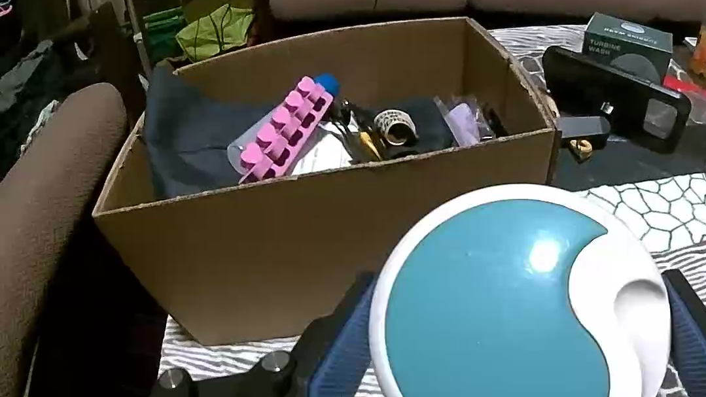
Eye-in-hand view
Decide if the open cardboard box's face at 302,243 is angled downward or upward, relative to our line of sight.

Downward

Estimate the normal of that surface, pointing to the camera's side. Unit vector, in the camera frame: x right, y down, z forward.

[0.06, 0.69, -0.72]

